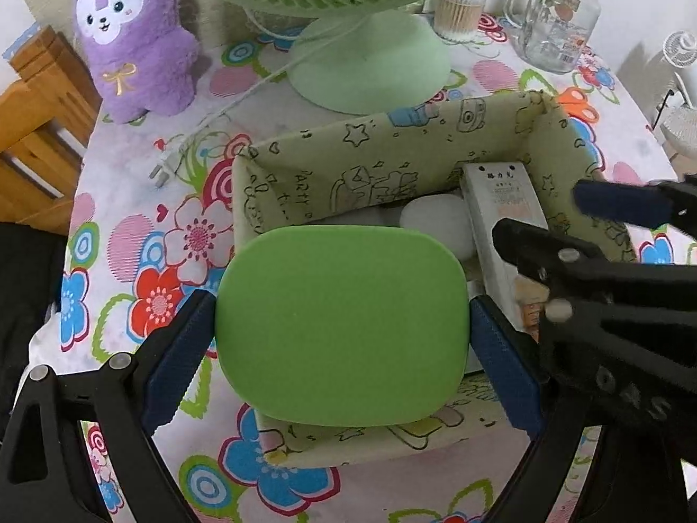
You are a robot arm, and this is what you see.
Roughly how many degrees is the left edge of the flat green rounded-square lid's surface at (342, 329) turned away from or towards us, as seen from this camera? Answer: Away by 1 deg.
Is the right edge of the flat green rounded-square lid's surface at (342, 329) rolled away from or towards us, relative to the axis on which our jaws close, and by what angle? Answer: Towards by 2 deg.
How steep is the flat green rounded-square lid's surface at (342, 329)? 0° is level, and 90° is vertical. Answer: 8 deg.
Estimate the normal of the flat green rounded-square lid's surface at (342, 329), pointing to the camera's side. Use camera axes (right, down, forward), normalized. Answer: (0.01, -0.15, -0.99)
